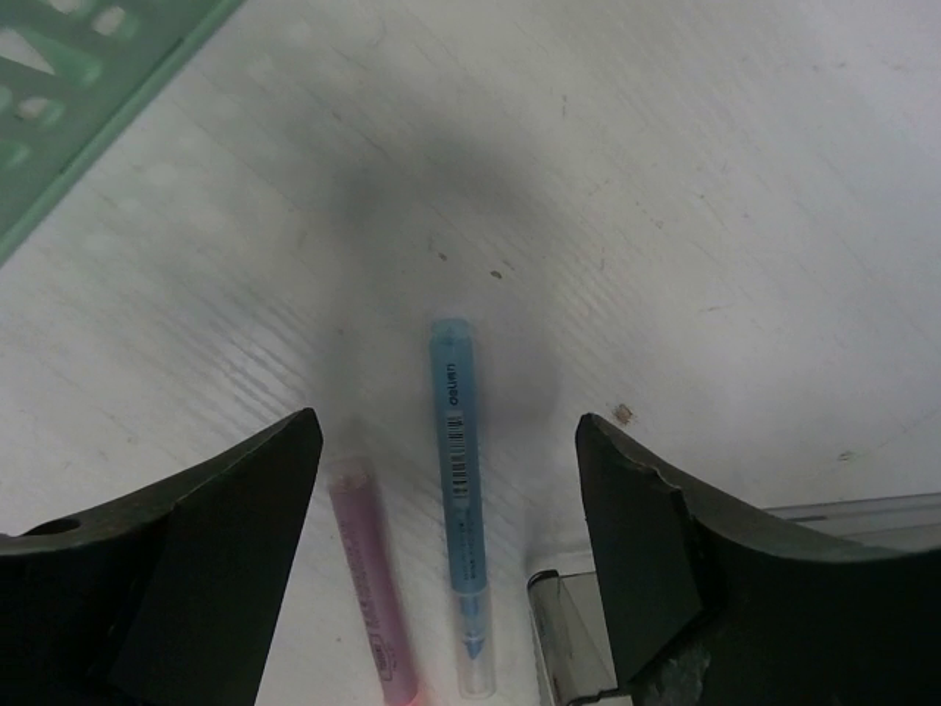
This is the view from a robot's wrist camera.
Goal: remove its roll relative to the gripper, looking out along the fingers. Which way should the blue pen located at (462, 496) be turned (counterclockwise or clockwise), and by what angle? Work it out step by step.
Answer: Ends: upper (448, 319); lower (479, 698)
Axis, lower to upper (right, down, forward): [-0.07, -0.95, -0.30]
Fingers: [0.01, -0.77, 0.64]
Result: Turn it clockwise by 5 degrees
